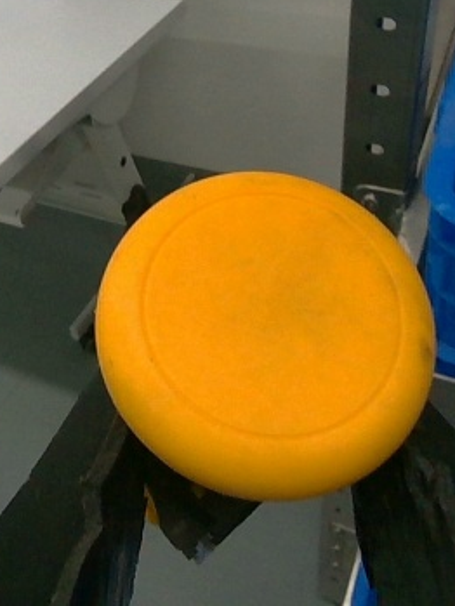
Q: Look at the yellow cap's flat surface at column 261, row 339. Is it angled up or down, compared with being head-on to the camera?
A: Up
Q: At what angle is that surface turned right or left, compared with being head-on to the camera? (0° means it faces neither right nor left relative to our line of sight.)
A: 10° right
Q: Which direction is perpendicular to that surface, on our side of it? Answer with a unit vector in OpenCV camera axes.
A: (0.13, -0.41, -0.90)
